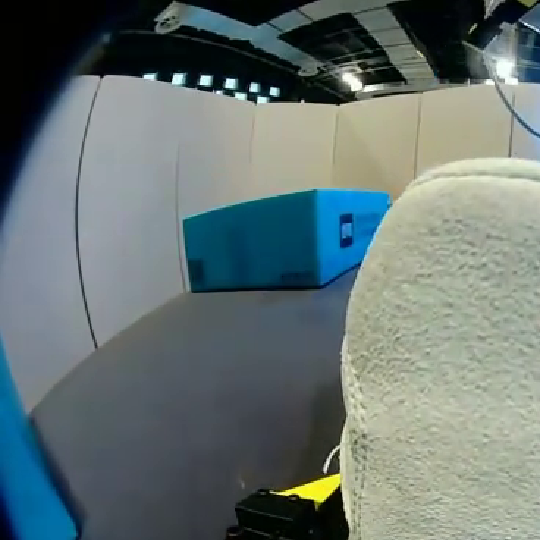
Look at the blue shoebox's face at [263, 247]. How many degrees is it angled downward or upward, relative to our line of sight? Down by 14 degrees.
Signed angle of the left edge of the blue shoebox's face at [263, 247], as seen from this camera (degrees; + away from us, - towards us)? 37
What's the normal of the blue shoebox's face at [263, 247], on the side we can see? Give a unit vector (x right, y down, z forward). x=-0.57, y=0.26, z=-0.78
